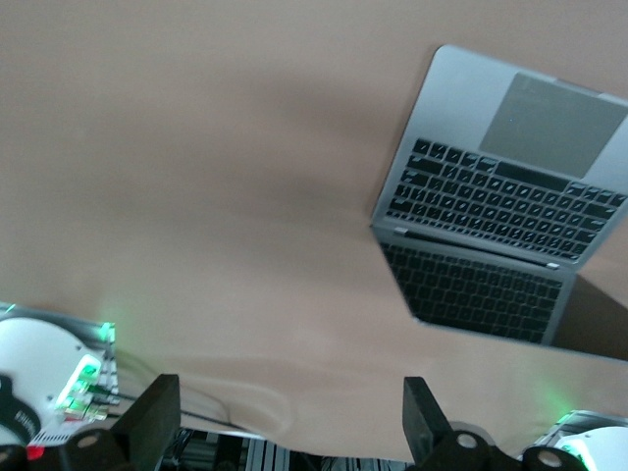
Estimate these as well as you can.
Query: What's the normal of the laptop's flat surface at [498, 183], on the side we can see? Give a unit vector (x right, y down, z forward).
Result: x=-0.02, y=0.54, z=-0.84
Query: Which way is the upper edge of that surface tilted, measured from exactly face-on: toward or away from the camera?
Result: Toward the camera.
